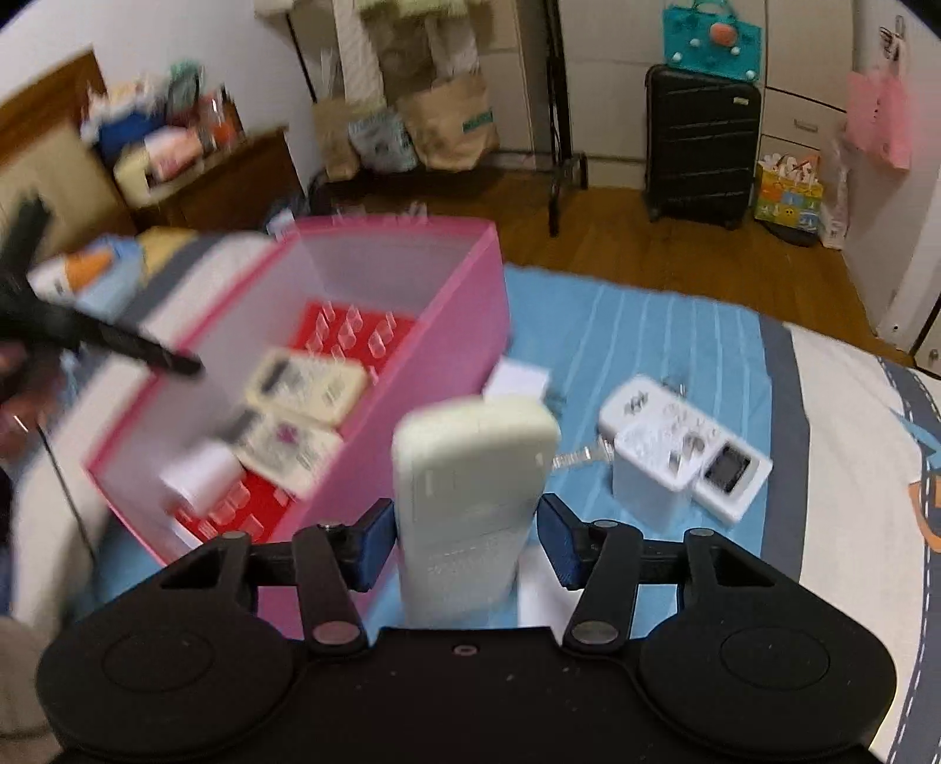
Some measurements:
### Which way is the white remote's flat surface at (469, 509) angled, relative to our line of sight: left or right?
right

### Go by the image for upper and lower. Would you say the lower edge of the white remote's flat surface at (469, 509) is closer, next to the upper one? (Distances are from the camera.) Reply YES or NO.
NO

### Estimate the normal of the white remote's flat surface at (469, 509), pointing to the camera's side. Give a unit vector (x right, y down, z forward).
(0.29, 0.50, -0.82)

